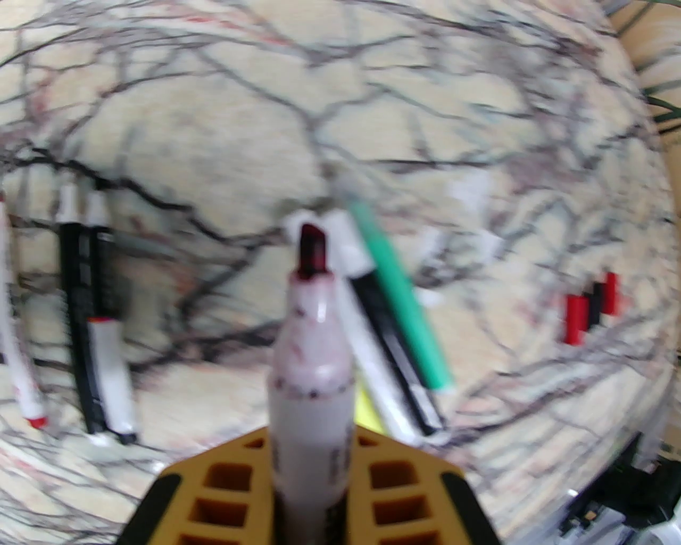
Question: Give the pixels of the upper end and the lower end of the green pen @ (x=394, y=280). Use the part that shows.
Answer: (x=339, y=171) and (x=443, y=390)

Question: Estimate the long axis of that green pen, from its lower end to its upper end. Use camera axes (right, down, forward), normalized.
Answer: x=-0.45, y=-0.89, z=-0.07

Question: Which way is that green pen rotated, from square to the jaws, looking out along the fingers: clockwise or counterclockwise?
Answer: Counterclockwise.

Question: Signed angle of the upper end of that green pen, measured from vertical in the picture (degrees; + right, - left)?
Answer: -25

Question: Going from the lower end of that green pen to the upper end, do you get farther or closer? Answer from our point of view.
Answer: Closer.

